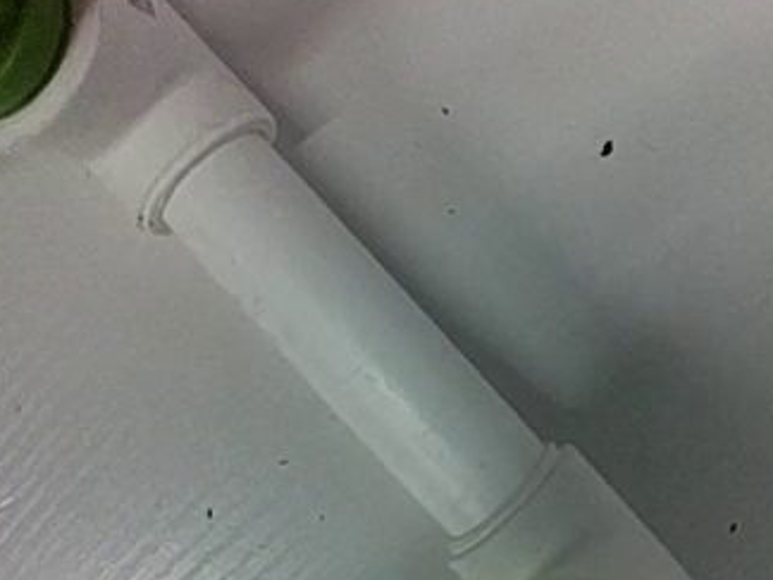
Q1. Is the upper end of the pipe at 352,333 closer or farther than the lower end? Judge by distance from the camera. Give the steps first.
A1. Ends: upper 201,161; lower 505,504
Axis, lower to upper (right, down, forward): x=-0.66, y=-0.73, z=0.17
Result: farther

